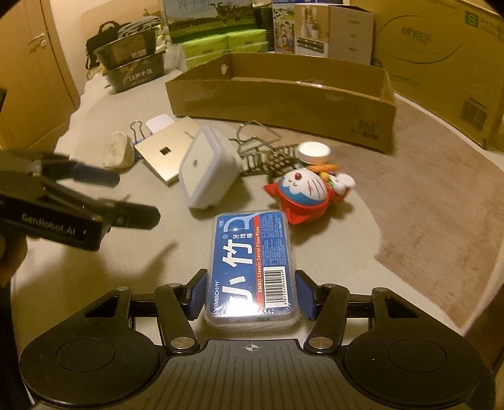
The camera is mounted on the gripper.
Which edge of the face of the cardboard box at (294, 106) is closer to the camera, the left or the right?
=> the right edge
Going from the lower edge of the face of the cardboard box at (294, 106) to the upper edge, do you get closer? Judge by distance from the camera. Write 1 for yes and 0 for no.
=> 1
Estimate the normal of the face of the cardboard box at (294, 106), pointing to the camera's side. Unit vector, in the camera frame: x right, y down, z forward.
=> (-0.40, 0.71, -0.57)
